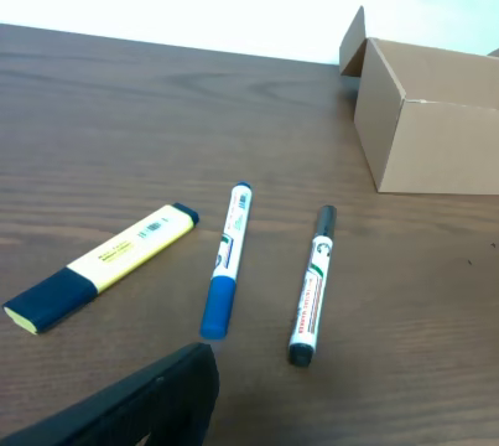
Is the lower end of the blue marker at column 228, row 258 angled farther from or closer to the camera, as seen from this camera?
Closer
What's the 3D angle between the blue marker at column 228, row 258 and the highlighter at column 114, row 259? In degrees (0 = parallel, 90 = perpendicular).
32°
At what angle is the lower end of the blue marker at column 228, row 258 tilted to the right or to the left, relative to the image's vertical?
11° left
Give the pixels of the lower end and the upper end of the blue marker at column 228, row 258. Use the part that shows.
column 212, row 339 and column 243, row 182
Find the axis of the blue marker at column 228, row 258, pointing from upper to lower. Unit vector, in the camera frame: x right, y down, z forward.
(-0.11, 0.71, -0.69)
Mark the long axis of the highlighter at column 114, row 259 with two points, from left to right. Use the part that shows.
column 16, row 323 and column 191, row 208
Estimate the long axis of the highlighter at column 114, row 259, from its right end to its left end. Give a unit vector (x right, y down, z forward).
(-0.63, 0.53, -0.57)
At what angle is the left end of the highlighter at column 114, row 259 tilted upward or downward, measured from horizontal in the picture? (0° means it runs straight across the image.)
33° down
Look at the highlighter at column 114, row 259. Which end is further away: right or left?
Right
